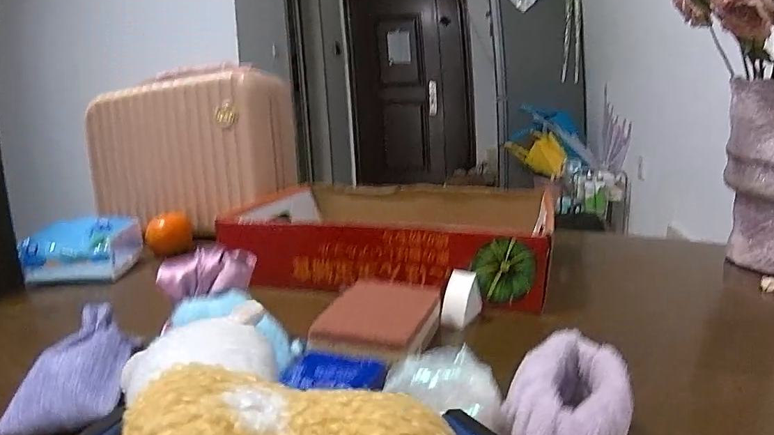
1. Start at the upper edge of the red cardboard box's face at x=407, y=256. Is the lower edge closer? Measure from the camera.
No
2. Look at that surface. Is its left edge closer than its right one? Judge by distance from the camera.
No
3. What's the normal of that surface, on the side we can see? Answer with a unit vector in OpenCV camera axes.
x=-0.28, y=0.24, z=-0.93
